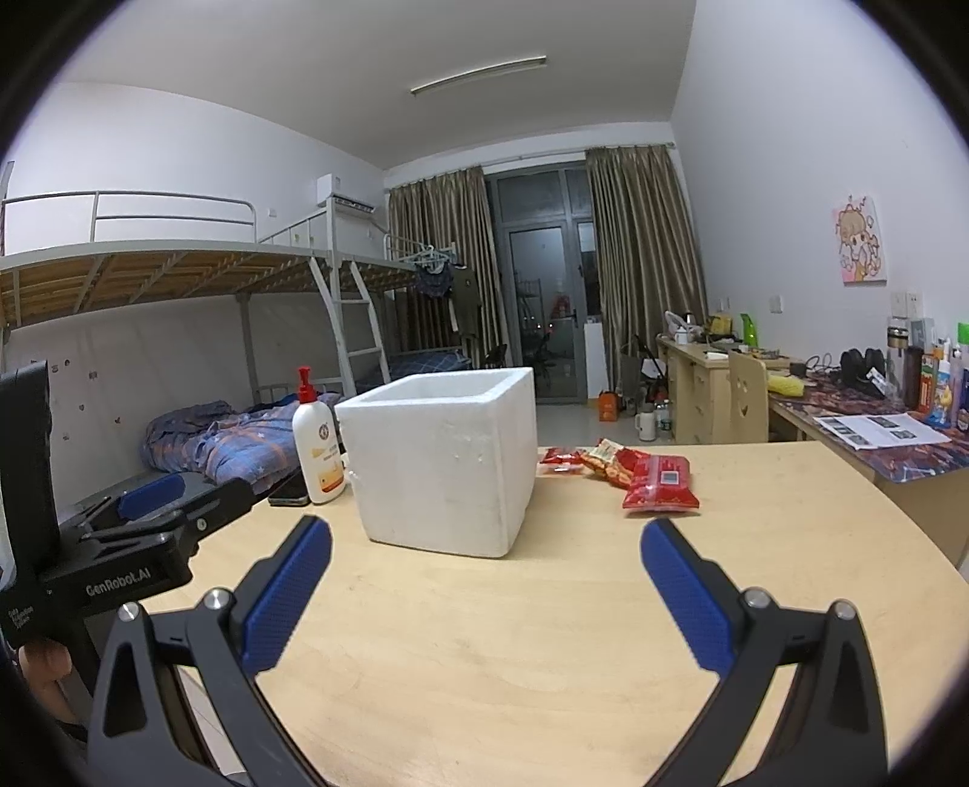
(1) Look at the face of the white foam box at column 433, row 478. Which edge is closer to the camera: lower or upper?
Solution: Upper.
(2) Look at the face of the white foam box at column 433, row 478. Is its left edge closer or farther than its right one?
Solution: Farther.
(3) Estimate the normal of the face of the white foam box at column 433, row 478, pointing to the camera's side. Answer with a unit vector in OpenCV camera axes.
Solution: [-0.30, 0.22, -0.93]
